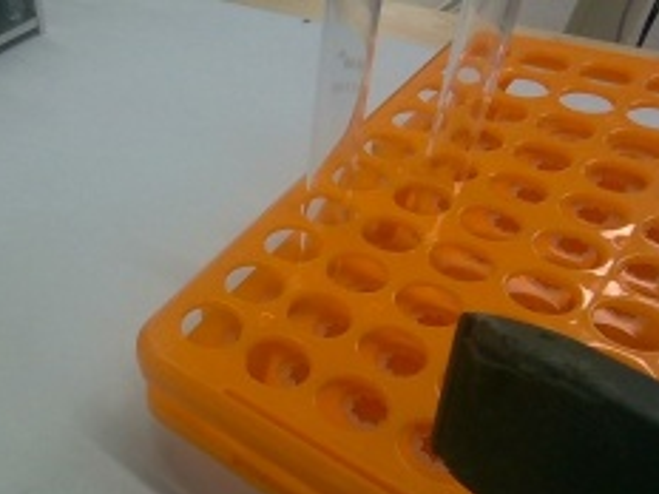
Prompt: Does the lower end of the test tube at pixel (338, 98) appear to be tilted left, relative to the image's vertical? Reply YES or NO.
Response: YES

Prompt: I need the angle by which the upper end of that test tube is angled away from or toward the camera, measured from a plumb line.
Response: 2° away from the camera

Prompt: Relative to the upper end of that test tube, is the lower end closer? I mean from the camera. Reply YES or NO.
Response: NO

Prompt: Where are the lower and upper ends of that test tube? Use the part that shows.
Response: (324, 187) and (354, 1)

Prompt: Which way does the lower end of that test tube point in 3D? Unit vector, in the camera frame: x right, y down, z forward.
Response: (-0.12, 0.77, 0.62)

